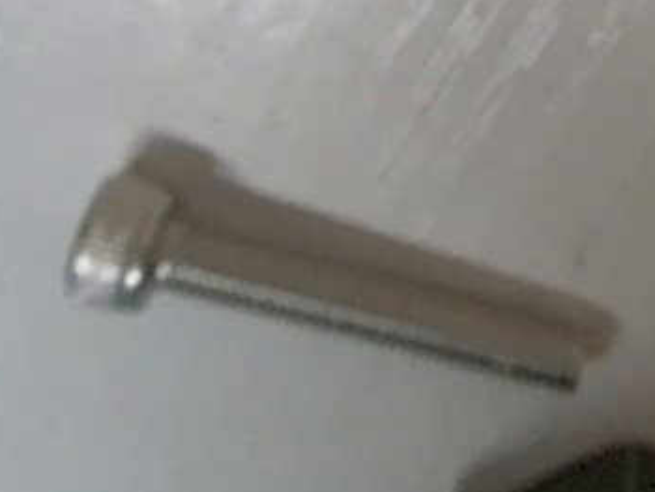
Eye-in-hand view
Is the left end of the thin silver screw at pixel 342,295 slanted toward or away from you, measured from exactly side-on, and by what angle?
4° away
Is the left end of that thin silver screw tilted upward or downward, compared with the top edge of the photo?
up
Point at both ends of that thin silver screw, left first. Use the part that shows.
77,230 and 593,357
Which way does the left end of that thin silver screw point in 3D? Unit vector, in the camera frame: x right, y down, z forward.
[-0.96, -0.25, 0.09]
